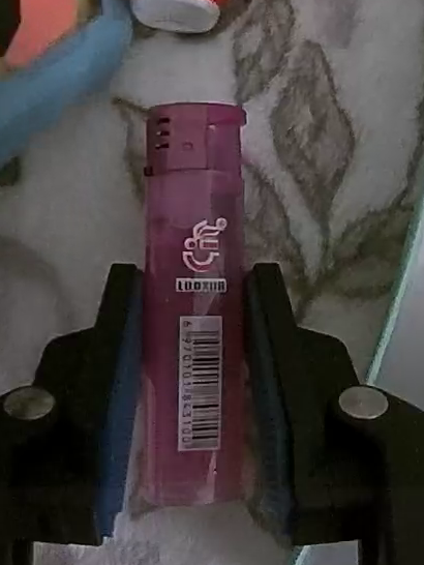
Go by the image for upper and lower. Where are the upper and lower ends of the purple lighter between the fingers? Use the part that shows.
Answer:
(188,102) and (196,505)
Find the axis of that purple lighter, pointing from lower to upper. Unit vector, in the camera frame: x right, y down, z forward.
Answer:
(-0.03, -1.00, 0.04)
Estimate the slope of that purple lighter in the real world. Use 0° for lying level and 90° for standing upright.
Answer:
3°
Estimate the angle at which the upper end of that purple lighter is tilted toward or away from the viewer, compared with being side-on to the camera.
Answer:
0°
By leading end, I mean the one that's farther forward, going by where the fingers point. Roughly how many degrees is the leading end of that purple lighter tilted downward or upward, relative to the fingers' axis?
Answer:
up by 58°
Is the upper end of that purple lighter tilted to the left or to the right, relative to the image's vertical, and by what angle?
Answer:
left by 1°
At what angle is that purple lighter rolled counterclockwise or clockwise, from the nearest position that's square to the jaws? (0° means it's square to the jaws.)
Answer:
CCW by 1°
